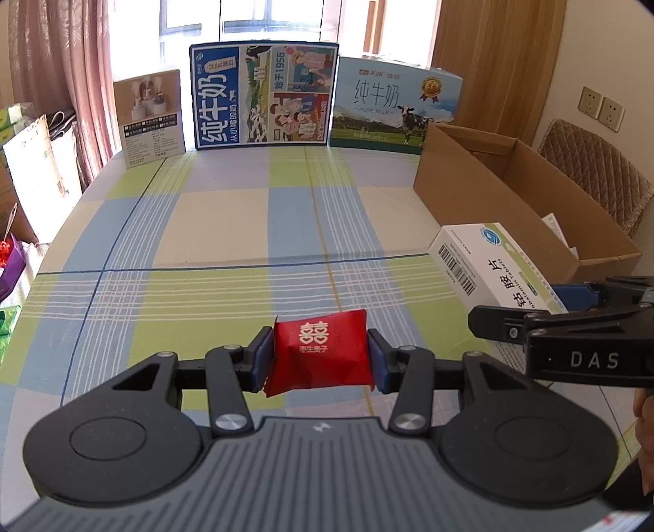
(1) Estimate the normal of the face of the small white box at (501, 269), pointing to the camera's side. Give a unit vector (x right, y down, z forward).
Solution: x=0.22, y=-0.65, z=-0.73
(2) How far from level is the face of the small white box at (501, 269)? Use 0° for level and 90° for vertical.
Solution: 7 degrees.
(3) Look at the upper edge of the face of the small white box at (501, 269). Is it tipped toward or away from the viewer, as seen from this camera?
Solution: Away from the viewer.
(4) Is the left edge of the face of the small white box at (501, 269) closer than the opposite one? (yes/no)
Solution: Yes.
